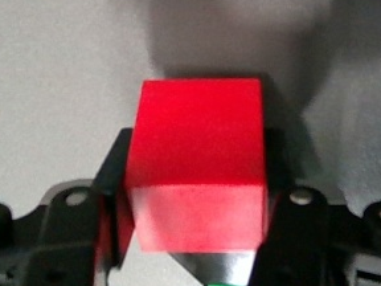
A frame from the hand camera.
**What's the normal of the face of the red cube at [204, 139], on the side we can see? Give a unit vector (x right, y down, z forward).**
[-0.05, -0.51, -0.86]

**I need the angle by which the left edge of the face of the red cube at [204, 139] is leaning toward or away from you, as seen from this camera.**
Away by 2 degrees

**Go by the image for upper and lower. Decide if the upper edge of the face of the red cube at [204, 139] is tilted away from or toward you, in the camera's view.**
Away

